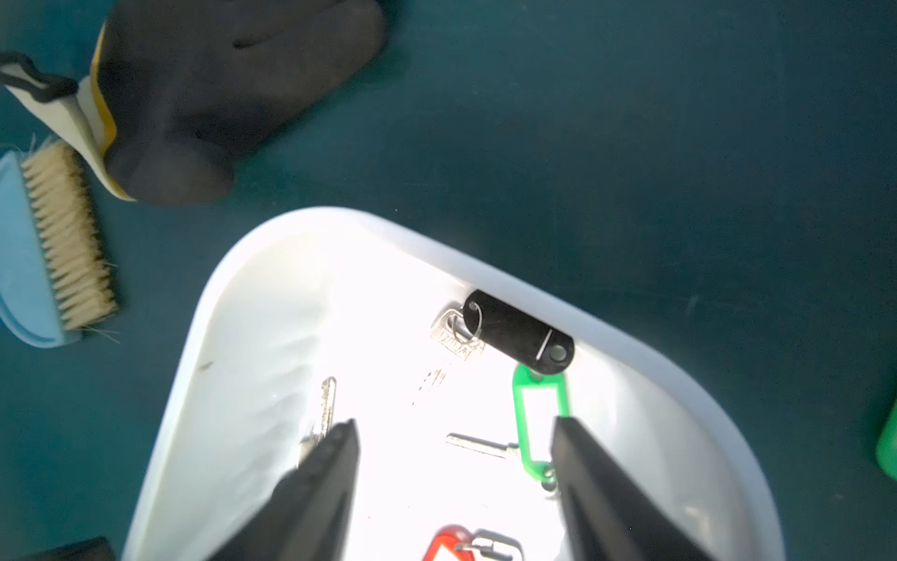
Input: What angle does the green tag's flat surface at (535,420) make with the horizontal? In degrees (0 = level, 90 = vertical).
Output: 2°
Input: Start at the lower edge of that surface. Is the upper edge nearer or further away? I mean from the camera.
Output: nearer
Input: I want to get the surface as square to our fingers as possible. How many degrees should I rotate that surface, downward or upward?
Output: turn it down by 23°
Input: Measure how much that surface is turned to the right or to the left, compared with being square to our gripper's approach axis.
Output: left by 15°
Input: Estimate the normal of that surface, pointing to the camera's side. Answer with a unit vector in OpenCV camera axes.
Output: [-0.25, 0.09, -0.96]
